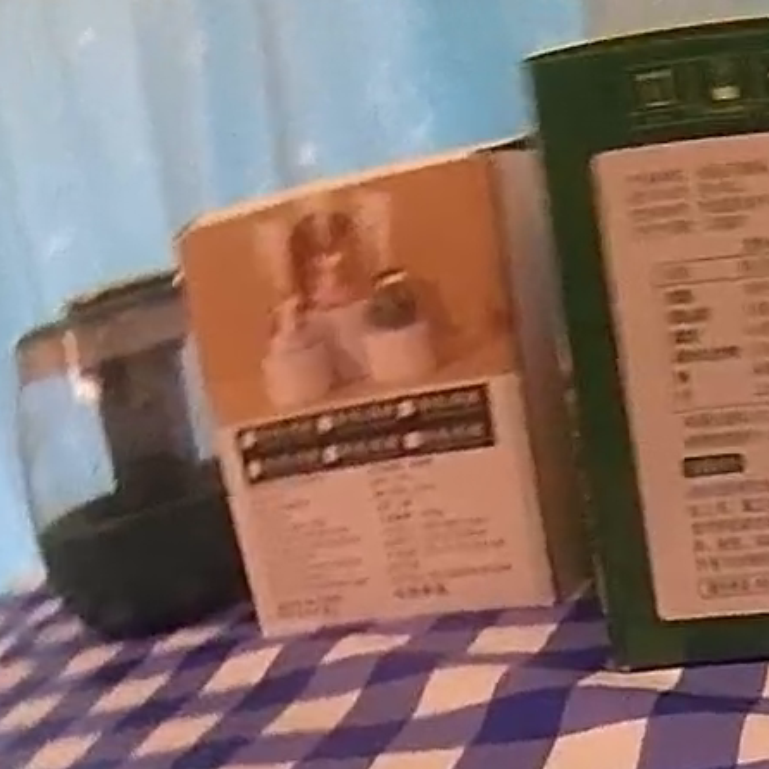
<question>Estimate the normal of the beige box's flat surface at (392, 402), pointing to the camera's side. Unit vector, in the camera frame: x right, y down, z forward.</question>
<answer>x=-0.44, y=0.16, z=-0.89</answer>
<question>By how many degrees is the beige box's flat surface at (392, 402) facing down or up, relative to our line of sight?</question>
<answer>11° down</answer>
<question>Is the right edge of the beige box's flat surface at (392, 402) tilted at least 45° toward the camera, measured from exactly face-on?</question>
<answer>no</answer>
